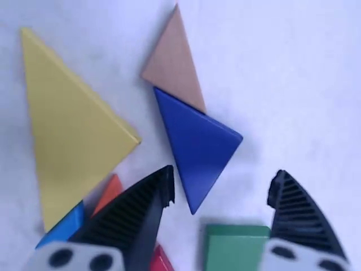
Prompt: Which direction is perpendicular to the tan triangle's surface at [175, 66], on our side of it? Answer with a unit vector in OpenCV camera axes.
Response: [0.05, 0.28, -0.96]

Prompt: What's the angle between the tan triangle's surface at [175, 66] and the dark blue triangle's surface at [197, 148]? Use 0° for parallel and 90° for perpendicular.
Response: 3°

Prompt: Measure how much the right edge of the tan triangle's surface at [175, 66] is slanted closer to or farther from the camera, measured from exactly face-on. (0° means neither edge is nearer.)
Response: 2° farther

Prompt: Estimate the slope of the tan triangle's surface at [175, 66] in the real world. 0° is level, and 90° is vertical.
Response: 2°

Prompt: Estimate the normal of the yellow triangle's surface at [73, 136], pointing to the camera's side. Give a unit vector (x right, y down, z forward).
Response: [-0.02, 0.30, -0.95]

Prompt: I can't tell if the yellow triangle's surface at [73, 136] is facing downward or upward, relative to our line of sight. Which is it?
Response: down

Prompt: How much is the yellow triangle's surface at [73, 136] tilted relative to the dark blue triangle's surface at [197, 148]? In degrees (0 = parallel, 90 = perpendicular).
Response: 4°

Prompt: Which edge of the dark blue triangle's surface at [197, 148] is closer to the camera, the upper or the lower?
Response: upper

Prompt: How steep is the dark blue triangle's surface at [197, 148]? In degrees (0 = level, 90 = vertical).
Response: 1°

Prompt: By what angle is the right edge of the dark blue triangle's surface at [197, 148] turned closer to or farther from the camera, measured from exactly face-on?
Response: 5° farther

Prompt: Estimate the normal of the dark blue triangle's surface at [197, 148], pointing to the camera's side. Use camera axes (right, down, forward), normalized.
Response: [0.02, 0.25, -0.97]

